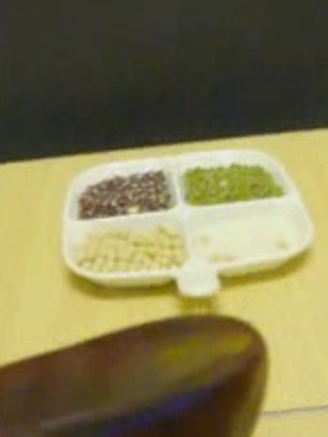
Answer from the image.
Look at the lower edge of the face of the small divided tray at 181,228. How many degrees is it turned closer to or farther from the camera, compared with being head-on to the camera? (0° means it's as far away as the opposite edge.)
57° closer.
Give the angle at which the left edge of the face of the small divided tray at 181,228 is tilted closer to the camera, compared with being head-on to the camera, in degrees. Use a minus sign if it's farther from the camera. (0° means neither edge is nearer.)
-7
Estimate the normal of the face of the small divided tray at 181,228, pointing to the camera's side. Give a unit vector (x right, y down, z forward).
[-0.08, -0.85, -0.53]
